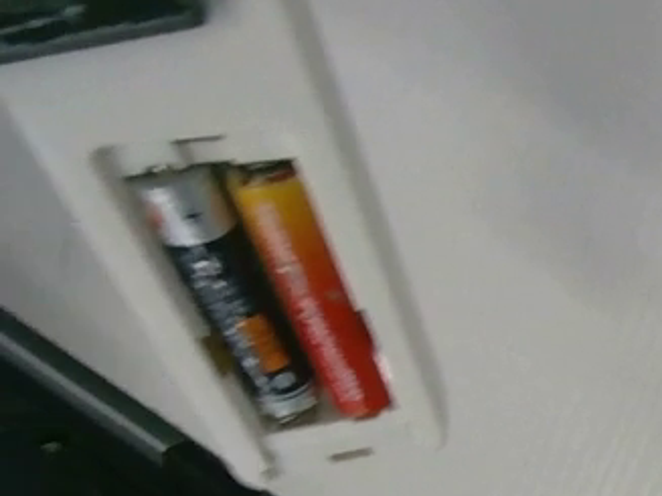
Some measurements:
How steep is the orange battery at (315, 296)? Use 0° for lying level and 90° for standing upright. 15 deg
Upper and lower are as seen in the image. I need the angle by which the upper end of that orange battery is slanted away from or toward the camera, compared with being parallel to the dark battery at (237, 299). away by 1 deg
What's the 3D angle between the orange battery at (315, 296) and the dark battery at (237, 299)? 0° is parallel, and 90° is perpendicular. 2 deg
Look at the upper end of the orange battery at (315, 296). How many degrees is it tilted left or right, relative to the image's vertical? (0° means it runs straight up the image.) left by 25 deg
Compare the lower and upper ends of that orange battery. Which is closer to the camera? upper
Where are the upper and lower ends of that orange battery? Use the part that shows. (254, 163) and (371, 416)
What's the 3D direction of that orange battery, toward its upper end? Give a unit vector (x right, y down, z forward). [-0.29, -0.88, -0.37]
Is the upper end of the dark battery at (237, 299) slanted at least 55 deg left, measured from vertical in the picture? no
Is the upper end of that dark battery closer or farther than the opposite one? closer
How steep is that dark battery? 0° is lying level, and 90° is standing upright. 17 deg
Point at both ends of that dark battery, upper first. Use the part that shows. (160, 168) and (305, 415)
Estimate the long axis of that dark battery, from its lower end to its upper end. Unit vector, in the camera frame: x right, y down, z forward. [-0.32, -0.86, -0.39]
